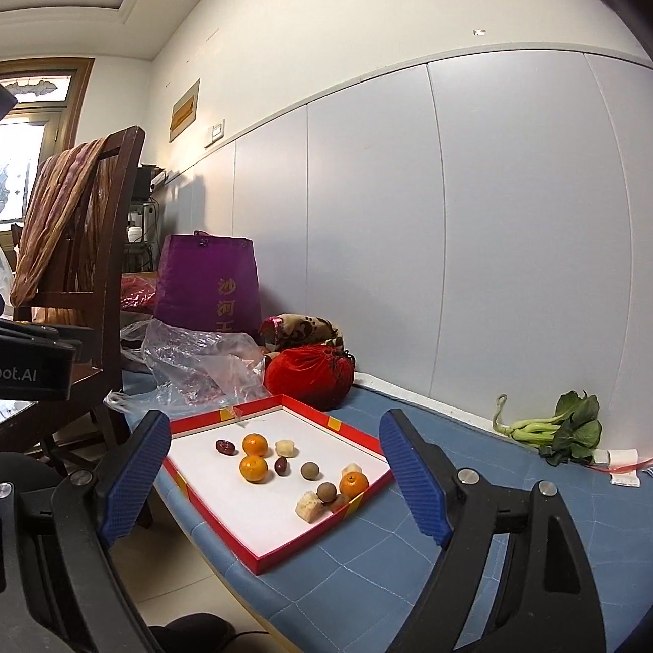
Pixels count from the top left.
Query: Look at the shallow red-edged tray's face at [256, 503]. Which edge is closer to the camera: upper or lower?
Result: The lower edge.
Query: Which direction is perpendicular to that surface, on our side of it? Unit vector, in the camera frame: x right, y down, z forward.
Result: x=0.09, y=-0.98, z=-0.19
